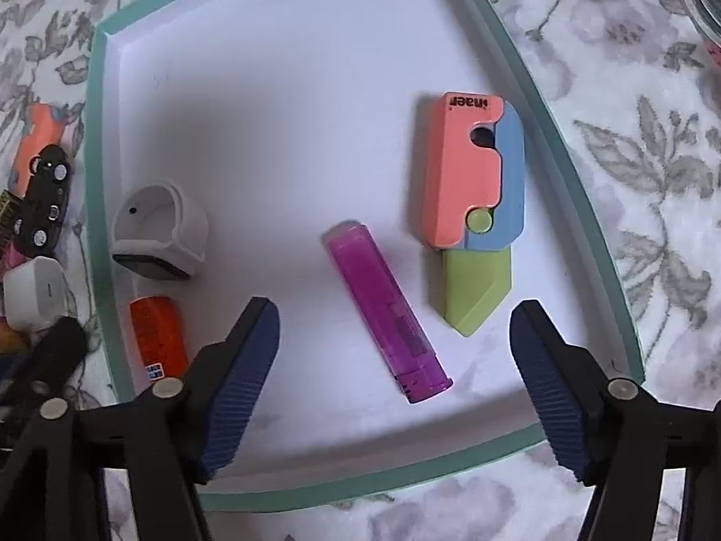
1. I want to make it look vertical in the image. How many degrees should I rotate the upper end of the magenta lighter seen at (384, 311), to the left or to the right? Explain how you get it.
Ends: upper (340, 223); lower (430, 398)
Result: Turn it 27 degrees to the right
